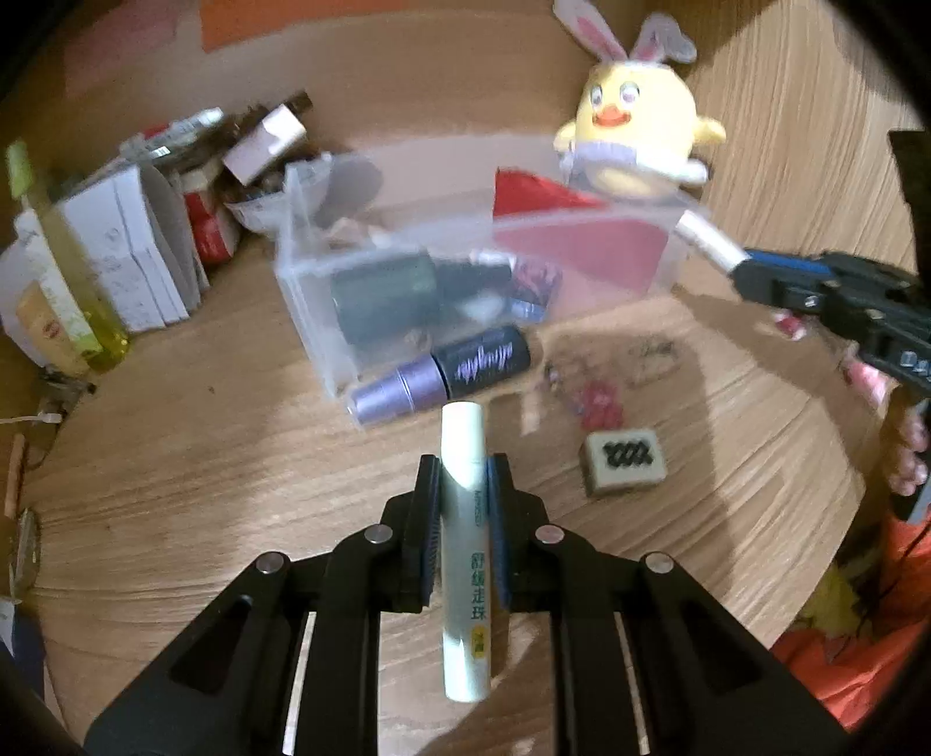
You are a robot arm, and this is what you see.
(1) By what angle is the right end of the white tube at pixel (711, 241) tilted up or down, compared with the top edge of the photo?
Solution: Down by 40°
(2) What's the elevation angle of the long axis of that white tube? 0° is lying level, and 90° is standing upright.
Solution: 9°
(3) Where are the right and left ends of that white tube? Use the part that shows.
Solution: (741, 267) and (681, 217)
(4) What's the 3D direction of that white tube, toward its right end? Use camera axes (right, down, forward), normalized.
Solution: [0.63, 0.69, -0.35]
